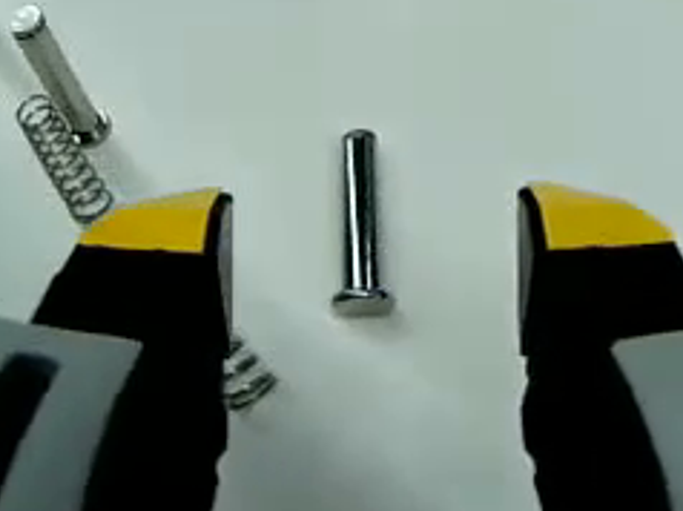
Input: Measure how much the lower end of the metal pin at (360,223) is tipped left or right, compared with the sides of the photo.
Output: 2 deg right
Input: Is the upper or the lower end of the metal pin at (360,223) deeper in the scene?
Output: upper
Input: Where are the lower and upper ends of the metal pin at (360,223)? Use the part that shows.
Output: (363,314) and (357,130)
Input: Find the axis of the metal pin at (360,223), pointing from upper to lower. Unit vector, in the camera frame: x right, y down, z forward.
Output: (0.00, 0.89, -0.45)
